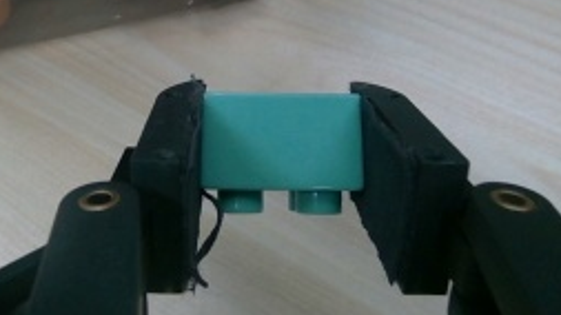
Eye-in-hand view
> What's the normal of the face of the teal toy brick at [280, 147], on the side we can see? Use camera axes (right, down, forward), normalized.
(0.09, -0.07, -0.99)
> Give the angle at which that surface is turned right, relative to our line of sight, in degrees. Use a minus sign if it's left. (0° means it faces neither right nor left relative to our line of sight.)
5
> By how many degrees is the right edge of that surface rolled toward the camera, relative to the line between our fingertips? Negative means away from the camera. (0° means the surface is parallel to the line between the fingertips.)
0
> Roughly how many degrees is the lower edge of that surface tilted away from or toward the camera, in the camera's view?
5° toward
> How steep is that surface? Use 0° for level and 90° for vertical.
12°
